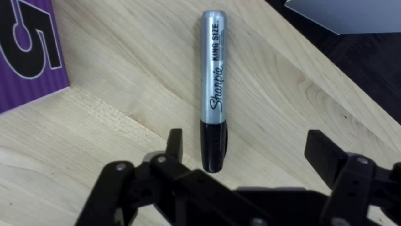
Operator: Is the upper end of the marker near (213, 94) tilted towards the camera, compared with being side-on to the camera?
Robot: yes
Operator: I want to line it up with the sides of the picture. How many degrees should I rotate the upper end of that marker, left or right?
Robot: 0°
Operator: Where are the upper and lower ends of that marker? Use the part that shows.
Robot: (213, 10) and (213, 172)
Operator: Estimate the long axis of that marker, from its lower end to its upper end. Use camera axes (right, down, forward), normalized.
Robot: (-0.01, -0.96, -0.29)
